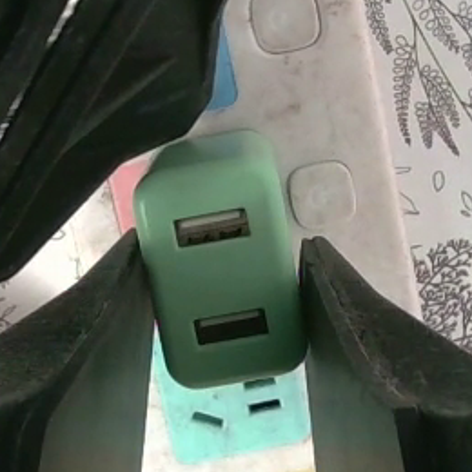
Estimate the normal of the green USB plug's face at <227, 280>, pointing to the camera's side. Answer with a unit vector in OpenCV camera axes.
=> (0.03, 0.23, -0.97)
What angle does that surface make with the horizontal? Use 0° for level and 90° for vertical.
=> 1°.
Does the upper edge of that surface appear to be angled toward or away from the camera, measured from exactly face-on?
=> Toward.
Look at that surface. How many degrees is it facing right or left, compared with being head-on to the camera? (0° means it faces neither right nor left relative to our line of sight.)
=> 1° right.
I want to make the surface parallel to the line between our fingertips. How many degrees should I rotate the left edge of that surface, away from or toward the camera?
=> Turn it 2° away from the camera.
